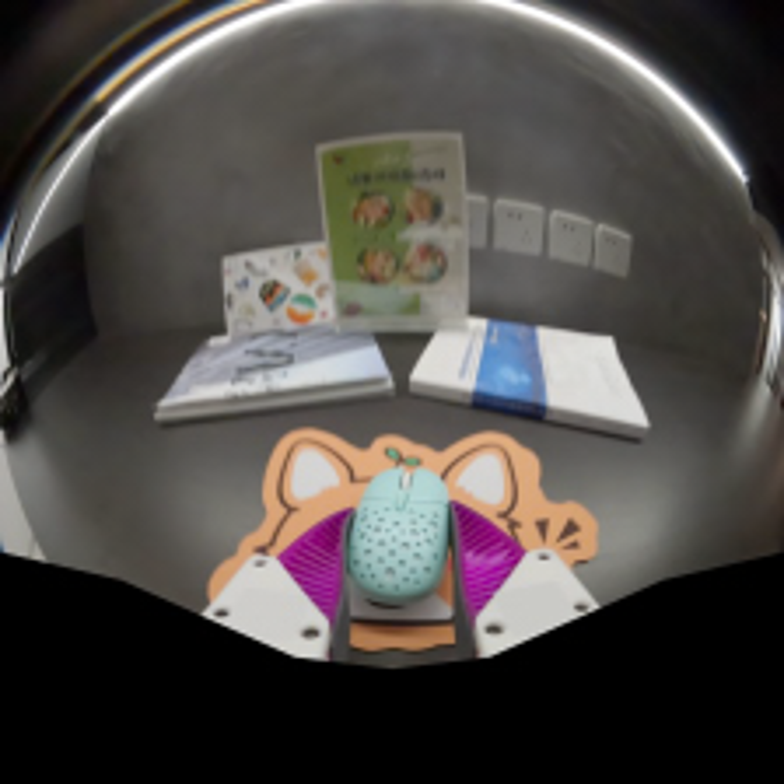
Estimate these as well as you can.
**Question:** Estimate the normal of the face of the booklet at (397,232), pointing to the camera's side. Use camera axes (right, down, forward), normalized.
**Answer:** (-0.12, 0.54, -0.83)

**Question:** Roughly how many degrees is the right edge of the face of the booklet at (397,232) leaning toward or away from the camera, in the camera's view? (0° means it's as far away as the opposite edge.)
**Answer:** 6° toward

